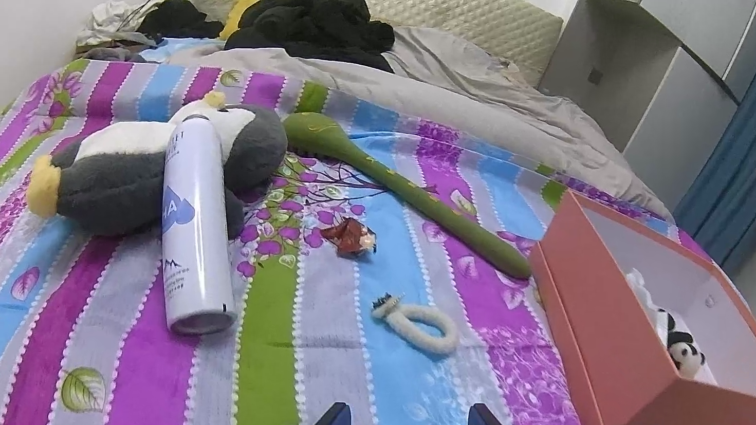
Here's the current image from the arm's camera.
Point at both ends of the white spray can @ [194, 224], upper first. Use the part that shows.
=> [197, 114] and [203, 333]
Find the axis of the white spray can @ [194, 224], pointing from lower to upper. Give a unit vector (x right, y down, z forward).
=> x=-0.24, y=-0.84, z=0.49
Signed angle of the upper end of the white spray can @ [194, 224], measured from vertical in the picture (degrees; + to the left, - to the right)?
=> 2
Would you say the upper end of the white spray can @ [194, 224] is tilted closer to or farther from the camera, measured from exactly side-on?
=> farther
